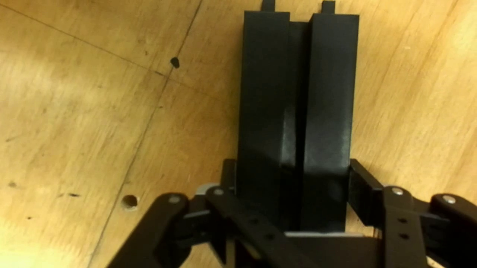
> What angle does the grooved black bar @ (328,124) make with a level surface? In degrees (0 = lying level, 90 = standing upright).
0°
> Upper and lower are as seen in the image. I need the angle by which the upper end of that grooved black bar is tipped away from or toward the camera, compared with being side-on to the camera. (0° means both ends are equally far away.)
0°
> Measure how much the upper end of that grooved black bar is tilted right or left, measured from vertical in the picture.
right by 3°
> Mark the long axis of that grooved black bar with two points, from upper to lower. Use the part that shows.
(335,12) and (322,232)
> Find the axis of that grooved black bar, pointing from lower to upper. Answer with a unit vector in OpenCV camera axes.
(0.04, -1.00, -0.05)
